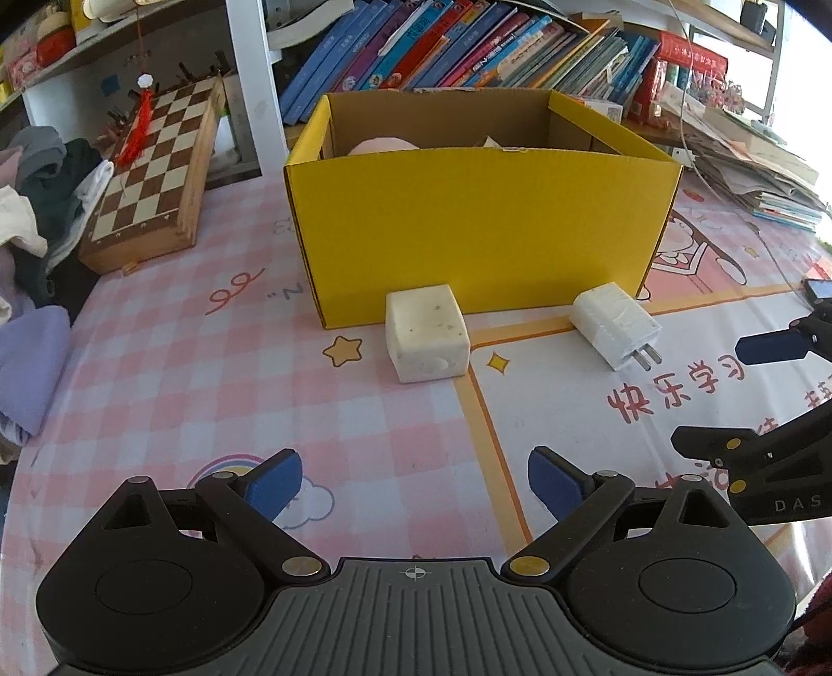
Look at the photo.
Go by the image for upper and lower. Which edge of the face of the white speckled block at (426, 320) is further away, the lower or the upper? The upper edge
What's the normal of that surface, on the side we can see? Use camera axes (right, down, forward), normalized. x=-0.01, y=-0.66, z=-0.75
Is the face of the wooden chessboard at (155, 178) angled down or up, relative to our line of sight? Up
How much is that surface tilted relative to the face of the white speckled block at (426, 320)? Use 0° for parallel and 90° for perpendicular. 23°
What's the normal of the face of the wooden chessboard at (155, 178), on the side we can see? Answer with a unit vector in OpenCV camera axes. x=0.04, y=-0.31, z=-0.95
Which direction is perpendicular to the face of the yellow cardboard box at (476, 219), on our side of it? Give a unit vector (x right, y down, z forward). x=0.12, y=0.73, z=-0.67
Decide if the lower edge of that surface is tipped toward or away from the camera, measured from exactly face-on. Away from the camera
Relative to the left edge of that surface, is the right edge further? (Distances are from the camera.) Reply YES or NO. YES
